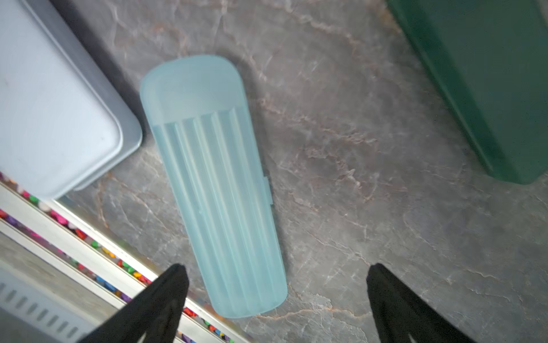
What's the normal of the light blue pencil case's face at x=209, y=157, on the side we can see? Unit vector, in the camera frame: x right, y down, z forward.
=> x=0.11, y=0.28, z=-0.95
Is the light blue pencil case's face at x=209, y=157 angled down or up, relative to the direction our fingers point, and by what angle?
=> 11 degrees up
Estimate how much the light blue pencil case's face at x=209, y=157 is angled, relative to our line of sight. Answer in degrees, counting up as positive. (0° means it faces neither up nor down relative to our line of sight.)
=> -13
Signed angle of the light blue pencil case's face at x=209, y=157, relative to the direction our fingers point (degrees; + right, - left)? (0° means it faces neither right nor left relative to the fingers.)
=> 7
